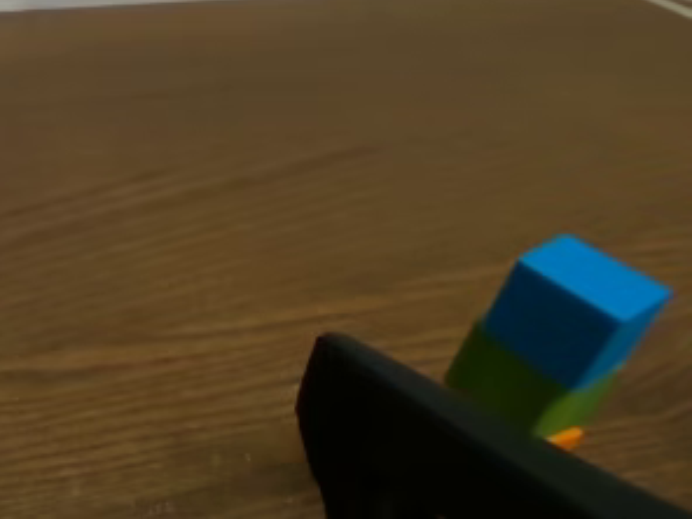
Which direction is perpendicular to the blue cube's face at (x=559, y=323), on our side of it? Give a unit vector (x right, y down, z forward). x=-0.54, y=0.38, z=-0.75
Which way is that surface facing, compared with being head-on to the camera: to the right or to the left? Left.
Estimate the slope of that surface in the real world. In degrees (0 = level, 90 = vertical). 87 deg.
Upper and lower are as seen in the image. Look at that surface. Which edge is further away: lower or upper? Lower.
